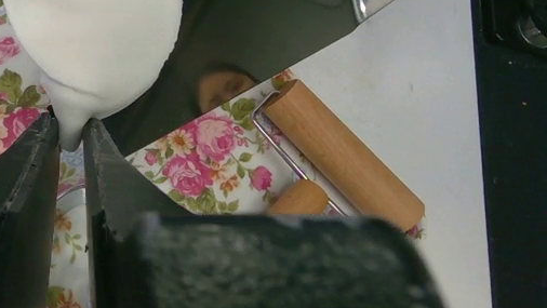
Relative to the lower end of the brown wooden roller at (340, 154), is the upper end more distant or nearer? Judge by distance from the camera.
nearer

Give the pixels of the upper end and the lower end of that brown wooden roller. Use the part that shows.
(278, 92) and (411, 227)

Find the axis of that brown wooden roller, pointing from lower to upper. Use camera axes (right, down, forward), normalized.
[-0.66, -0.72, -0.22]

